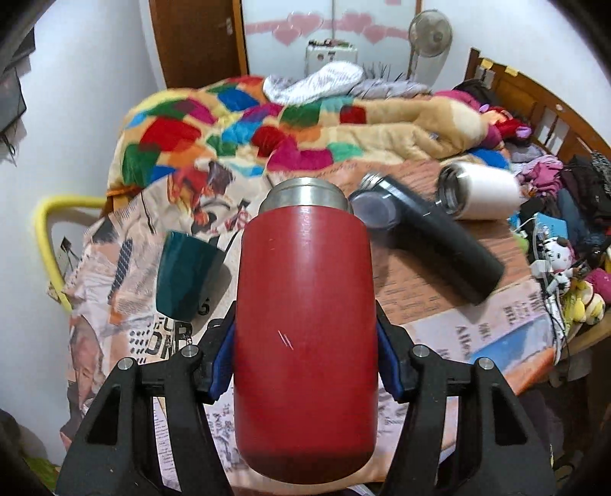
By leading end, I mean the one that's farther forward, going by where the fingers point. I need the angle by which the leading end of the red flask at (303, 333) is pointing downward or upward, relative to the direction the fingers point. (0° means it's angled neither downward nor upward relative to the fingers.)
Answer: 53° upward
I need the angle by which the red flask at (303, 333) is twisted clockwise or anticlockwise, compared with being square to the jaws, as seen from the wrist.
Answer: 0°
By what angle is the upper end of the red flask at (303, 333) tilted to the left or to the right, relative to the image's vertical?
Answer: 0°
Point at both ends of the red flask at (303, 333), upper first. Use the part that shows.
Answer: (303, 178) and (304, 483)
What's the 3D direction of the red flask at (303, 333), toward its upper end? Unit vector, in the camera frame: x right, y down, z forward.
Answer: (0.00, -0.93, 0.37)
